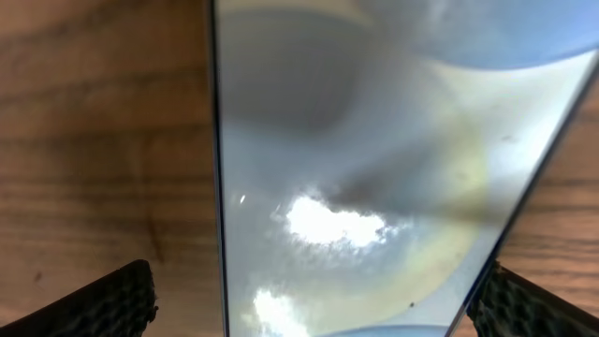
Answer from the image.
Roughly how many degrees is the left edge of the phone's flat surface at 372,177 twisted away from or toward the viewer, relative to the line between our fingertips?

4 degrees away

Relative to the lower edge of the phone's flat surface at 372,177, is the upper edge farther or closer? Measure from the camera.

closer

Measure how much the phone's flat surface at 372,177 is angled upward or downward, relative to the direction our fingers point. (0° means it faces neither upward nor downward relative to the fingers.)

2 degrees down

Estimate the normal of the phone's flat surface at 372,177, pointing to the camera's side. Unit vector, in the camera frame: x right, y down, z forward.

[-0.07, 0.46, -0.88]

